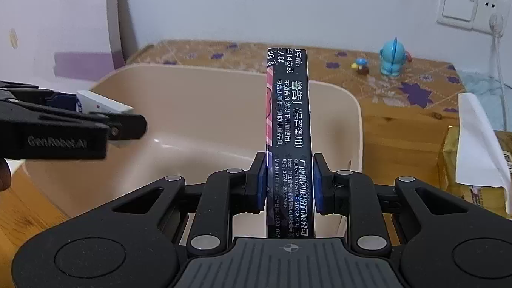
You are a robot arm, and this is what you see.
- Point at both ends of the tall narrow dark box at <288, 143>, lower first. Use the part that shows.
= <291, 239> and <285, 47>
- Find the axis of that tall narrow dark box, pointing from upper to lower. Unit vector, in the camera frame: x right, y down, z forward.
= x=-0.01, y=0.96, z=-0.29
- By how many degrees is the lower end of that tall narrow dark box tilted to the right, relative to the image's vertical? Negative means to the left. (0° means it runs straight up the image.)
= 2
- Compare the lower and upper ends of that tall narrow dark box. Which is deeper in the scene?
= upper
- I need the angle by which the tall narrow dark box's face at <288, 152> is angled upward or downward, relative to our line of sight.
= up by 15 degrees
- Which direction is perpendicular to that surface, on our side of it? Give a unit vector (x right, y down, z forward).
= x=-0.08, y=-0.29, z=-0.95
